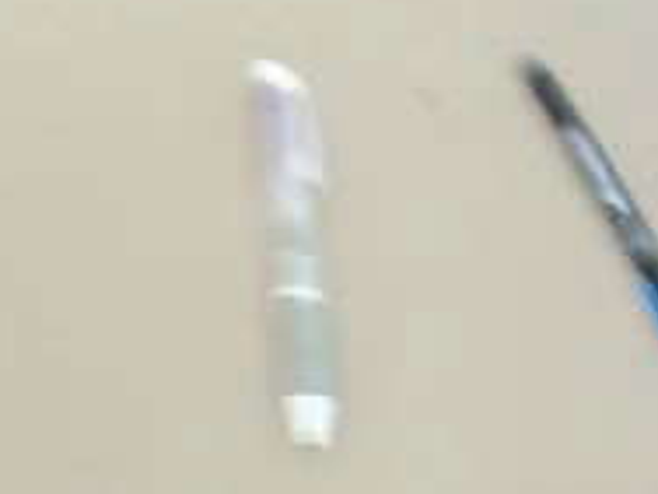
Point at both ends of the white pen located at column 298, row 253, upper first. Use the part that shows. column 283, row 58 and column 304, row 447
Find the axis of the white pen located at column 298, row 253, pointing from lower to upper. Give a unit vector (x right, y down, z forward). (-0.05, -0.91, 0.42)
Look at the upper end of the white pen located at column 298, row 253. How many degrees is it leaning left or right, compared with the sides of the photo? left by 3 deg
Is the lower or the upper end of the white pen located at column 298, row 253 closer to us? lower
